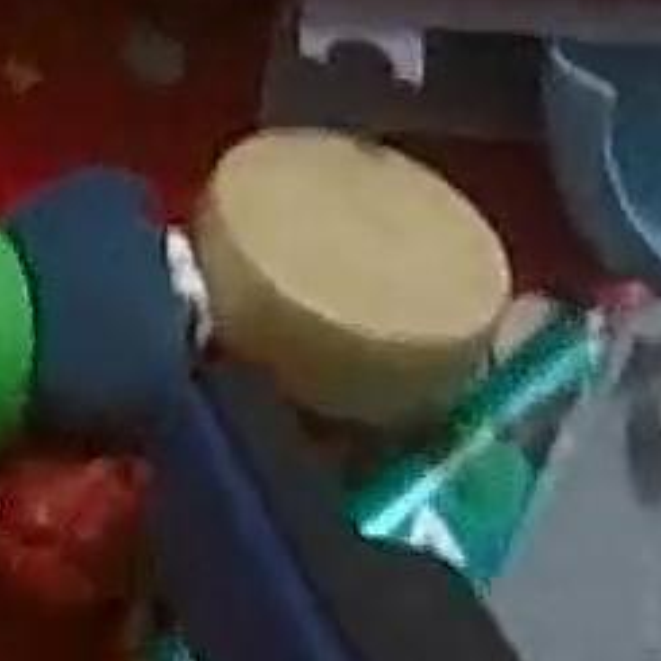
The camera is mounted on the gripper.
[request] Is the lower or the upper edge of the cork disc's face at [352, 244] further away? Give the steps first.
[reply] Normal (right, down, forward): x=0.41, y=-0.66, z=-0.63
Result: the upper edge
